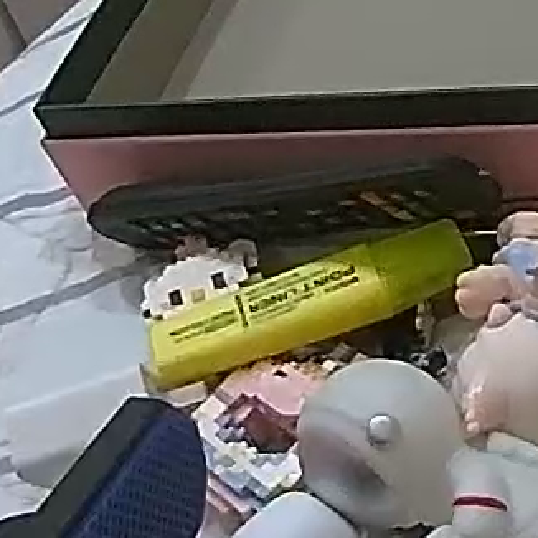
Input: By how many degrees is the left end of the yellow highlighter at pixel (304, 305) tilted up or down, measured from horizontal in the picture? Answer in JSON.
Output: {"direction": "down", "degrees": 20}
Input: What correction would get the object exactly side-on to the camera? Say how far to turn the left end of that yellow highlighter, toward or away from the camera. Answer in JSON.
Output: {"turn": "toward", "degrees": 3}
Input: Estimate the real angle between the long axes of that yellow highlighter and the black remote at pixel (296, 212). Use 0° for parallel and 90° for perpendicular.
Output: 31 degrees
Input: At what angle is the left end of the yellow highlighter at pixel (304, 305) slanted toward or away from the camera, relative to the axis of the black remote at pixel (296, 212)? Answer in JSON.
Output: {"direction": "toward", "degrees": 26}
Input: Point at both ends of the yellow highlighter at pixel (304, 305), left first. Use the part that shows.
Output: (140, 364) and (468, 246)
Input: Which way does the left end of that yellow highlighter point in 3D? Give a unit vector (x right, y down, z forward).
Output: [-0.94, 0.34, 0.08]
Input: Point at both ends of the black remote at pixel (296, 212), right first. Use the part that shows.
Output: (504, 193) and (89, 228)
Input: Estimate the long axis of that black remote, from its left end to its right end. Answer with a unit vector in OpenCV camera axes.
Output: [0.85, -0.06, -0.52]
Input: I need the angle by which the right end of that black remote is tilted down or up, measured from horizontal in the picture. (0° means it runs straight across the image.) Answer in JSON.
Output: {"direction": "up", "degrees": 5}
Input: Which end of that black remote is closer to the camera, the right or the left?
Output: The right end
